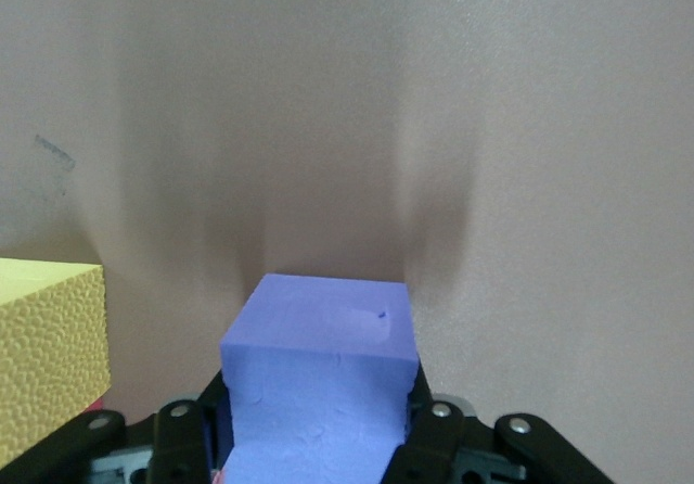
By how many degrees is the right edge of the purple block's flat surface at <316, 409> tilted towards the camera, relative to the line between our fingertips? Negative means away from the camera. 3
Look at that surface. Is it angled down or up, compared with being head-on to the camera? Down
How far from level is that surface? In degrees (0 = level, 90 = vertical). 4°
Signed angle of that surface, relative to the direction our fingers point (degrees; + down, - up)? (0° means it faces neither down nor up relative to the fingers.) 9
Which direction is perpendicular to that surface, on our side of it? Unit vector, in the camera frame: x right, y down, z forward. x=-0.06, y=0.28, z=-0.96
